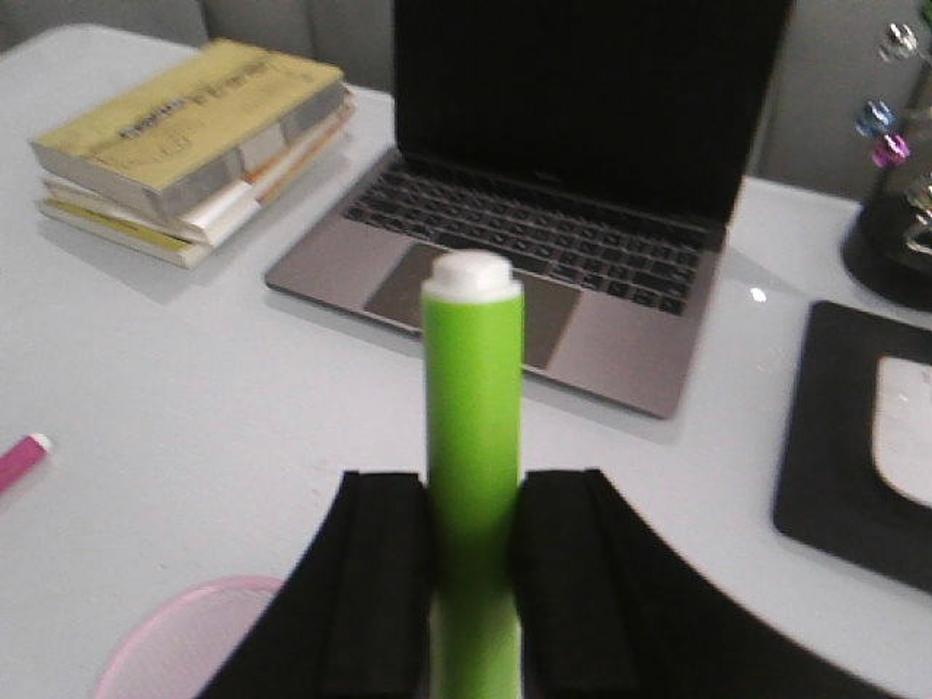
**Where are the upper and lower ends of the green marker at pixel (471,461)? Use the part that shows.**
(470,251) and (473,698)

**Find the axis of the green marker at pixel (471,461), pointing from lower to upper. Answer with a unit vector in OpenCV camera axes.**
x=-0.01, y=-0.94, z=-0.33

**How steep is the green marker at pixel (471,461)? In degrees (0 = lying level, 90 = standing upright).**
63°.

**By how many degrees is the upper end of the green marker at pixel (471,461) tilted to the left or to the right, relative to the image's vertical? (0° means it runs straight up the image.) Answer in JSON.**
{"direction": "none", "degrees": 0}

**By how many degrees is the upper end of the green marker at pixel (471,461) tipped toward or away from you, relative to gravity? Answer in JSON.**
{"direction": "away", "degrees": 27}

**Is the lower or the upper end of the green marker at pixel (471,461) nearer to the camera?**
Upper.

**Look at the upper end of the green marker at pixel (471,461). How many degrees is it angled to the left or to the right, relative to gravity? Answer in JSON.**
{"direction": "left", "degrees": 1}

